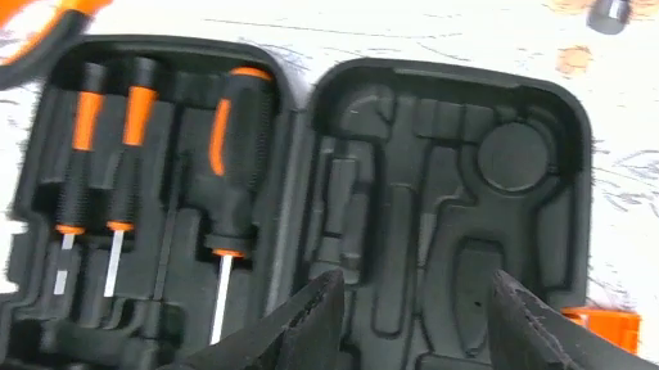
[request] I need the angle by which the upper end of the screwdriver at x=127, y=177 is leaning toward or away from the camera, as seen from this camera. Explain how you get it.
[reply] Ends: upper x=148, y=58; lower x=108, y=297
Axis, lower to upper (right, down, forward): (0.16, -0.99, 0.07)
Result: 1 degree away from the camera
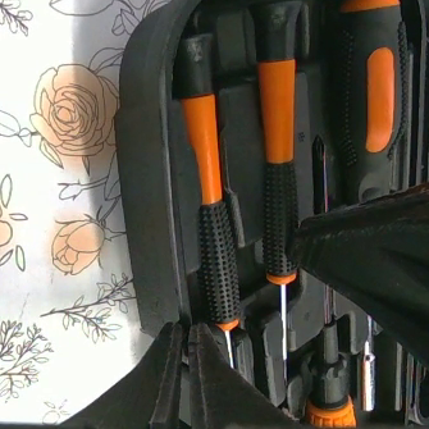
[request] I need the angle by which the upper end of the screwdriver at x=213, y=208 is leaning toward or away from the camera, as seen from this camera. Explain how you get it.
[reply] Ends: upper x=191, y=36; lower x=232, y=368
Axis, lower to upper (right, down, forward): (-0.12, -0.95, -0.28)
Result: 17 degrees toward the camera
